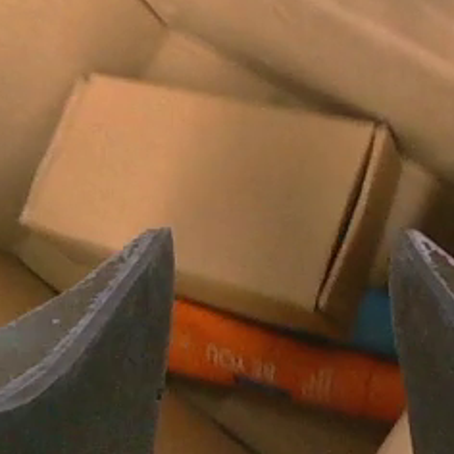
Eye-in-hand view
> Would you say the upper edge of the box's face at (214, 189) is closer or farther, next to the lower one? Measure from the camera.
farther
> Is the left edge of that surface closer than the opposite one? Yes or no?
no
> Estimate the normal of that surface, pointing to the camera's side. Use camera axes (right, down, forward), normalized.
(-0.34, -0.26, -0.90)
